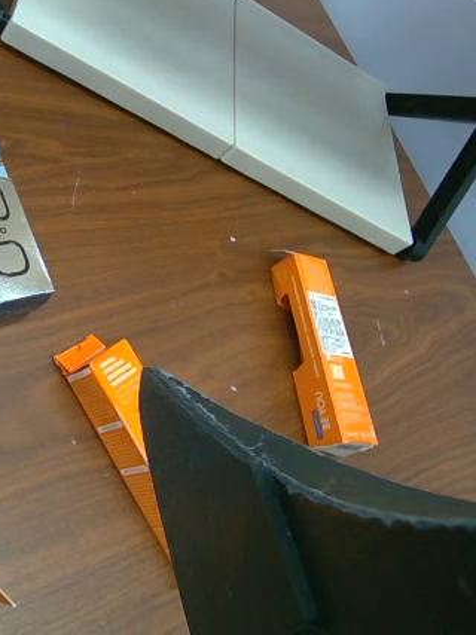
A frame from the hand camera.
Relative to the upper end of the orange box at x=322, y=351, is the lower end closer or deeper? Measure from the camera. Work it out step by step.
Ends: lower x=343, y=455; upper x=303, y=252
Axis, upper to lower (right, down, forward): x=0.11, y=0.93, z=-0.34
Result: closer
